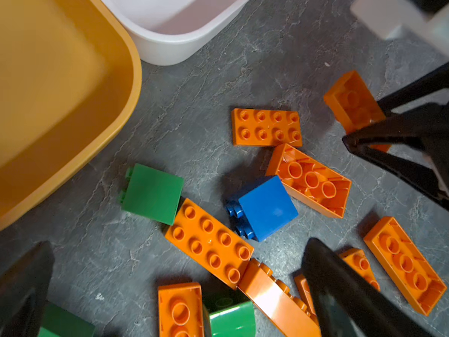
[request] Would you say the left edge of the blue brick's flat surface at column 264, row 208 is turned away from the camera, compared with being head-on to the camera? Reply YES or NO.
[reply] NO
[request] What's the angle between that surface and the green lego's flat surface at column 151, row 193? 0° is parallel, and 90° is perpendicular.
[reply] 1 degree
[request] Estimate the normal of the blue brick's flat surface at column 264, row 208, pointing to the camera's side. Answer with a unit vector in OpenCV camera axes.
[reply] (0.30, -0.12, -0.95)
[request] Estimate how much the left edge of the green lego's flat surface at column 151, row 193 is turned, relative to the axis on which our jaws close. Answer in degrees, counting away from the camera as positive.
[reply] -6
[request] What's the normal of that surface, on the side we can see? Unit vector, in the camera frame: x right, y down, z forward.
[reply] (0.29, -0.11, -0.95)
